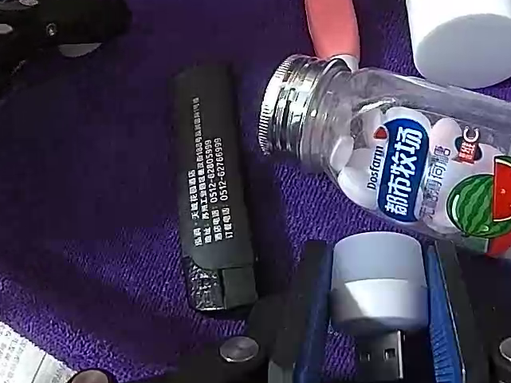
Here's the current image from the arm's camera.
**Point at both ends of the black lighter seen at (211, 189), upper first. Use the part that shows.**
(206, 65) and (224, 312)

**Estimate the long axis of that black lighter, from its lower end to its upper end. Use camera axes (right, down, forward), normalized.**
[-0.10, -0.90, 0.43]

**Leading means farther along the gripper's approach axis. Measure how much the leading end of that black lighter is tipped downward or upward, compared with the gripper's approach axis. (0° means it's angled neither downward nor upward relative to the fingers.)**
Up by 45°.

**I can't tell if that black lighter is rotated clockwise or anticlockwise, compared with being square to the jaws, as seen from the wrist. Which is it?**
Anticlockwise.

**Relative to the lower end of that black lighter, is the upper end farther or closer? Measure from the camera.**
Farther.

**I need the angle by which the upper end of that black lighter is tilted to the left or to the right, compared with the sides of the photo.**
Left by 4°.

